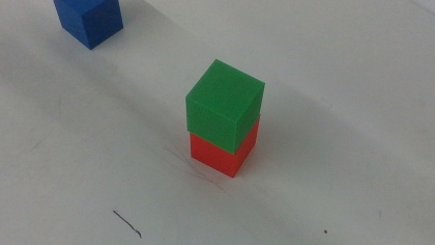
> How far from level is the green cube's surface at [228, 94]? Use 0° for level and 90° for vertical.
7 deg.
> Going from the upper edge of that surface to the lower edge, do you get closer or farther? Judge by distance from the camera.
Closer.
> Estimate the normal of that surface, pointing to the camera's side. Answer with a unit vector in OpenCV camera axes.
[0.05, -0.50, -0.87]
